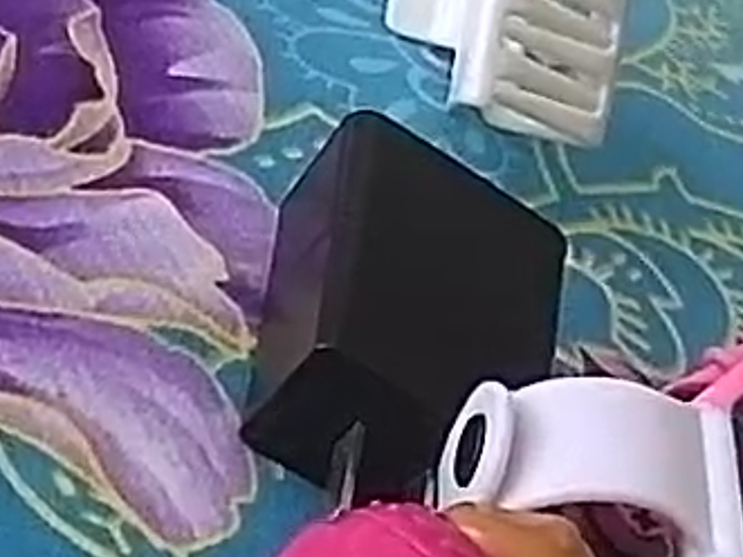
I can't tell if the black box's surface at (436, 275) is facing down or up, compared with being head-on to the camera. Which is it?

up

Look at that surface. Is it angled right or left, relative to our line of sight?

right

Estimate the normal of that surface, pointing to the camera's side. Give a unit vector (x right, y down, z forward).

[0.49, -0.55, -0.67]

